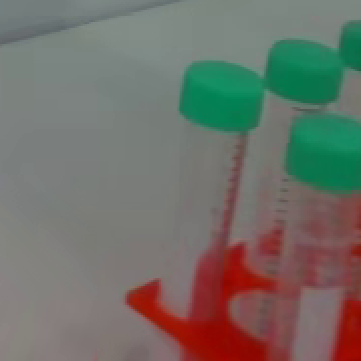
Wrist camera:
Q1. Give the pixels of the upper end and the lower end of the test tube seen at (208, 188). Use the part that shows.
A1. (227, 62) and (187, 319)

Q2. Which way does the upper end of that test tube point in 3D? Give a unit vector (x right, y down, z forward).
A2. x=0.14, y=-0.87, z=-0.48

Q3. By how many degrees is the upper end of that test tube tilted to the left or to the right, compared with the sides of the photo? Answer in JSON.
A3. {"direction": "right", "degrees": 9}

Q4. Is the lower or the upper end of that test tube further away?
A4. lower

